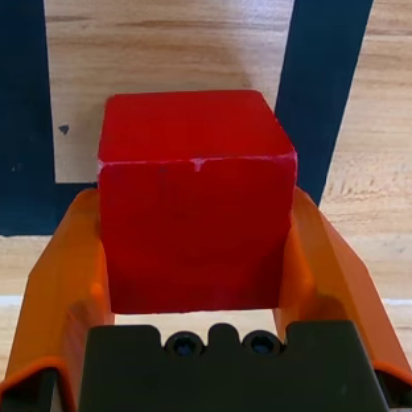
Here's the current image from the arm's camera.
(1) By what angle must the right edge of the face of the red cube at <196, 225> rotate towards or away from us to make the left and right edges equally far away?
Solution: Turn it 7 degrees towards us.
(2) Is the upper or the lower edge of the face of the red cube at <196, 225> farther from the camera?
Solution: Lower.
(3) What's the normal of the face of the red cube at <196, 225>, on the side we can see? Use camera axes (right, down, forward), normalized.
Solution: (0.11, 0.55, -0.83)
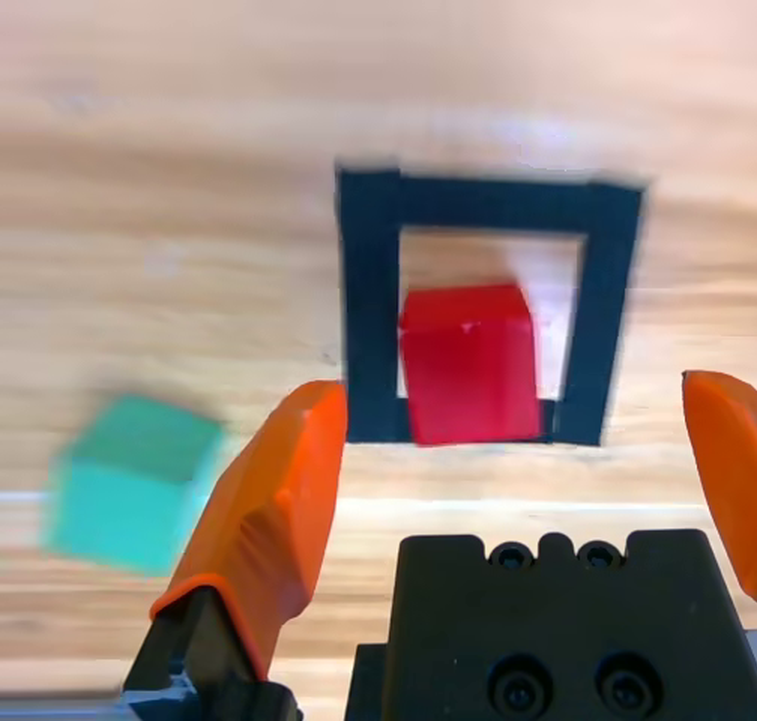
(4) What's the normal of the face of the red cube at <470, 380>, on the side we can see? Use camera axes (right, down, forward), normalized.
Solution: (-0.08, 0.41, -0.91)
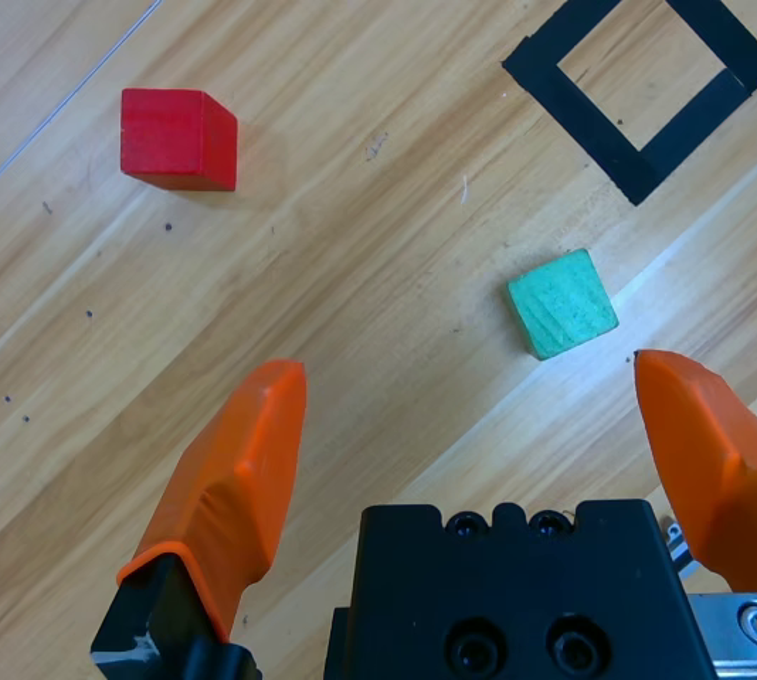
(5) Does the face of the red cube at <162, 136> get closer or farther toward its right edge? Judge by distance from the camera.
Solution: Closer.
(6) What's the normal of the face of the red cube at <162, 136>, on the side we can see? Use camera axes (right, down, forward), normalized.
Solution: (-0.15, 0.06, -0.99)
